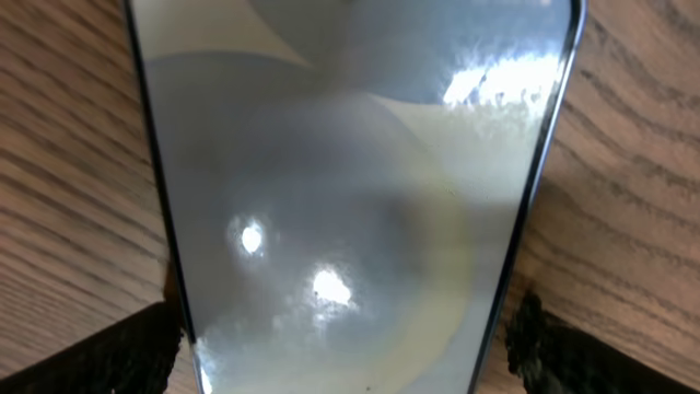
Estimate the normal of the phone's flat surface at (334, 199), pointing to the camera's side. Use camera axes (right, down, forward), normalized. (-0.02, 0.39, -0.92)
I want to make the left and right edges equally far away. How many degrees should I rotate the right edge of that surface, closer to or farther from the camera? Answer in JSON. {"turn": "farther", "degrees": 4}
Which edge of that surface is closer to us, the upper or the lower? The upper edge
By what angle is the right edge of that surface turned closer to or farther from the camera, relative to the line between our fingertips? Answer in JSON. {"direction": "closer", "degrees": 1}
